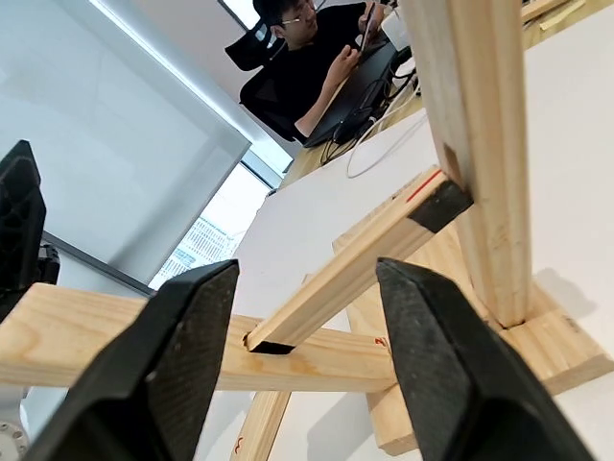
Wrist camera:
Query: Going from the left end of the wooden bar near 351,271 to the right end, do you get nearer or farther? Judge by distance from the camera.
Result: nearer
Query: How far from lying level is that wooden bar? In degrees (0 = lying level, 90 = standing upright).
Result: 7 degrees
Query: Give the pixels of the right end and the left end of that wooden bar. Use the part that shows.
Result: 452,182 and 255,356
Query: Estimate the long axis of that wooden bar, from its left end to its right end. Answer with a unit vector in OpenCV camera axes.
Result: [0.63, -0.68, -0.37]
